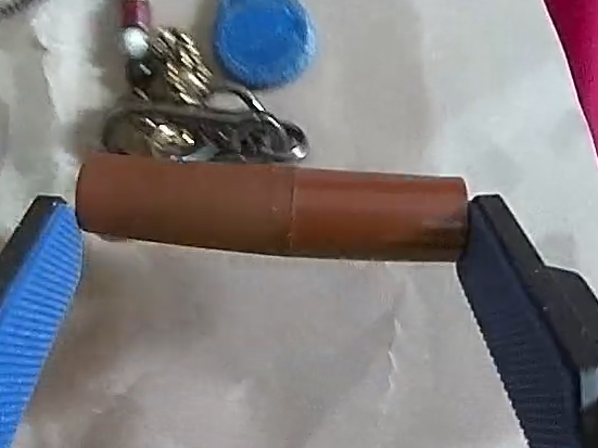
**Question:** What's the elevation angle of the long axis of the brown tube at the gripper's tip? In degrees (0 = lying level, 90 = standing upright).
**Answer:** 2 degrees

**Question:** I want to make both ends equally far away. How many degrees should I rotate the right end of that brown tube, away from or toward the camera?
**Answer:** turn it away from the camera by 6 degrees

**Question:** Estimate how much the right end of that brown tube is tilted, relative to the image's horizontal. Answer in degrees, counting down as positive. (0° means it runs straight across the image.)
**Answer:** 6

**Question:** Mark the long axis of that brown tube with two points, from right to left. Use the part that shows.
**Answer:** <470, 226> and <75, 188>

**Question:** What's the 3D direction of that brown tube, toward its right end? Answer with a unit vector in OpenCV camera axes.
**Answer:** x=0.99, y=0.09, z=-0.06

